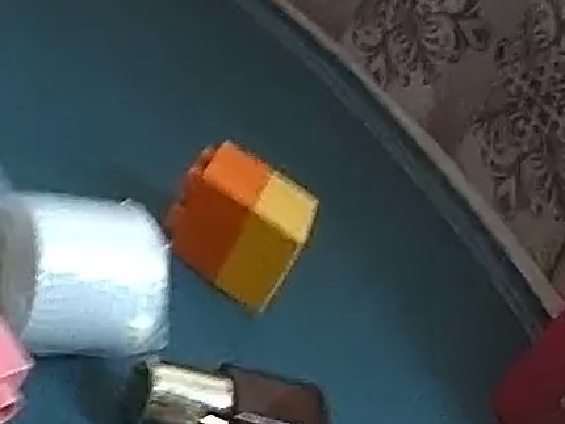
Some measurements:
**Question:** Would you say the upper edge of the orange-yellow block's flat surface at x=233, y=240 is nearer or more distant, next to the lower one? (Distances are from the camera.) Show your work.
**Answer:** Normal (right, down, forward): x=-0.17, y=0.38, z=-0.91
Result: nearer

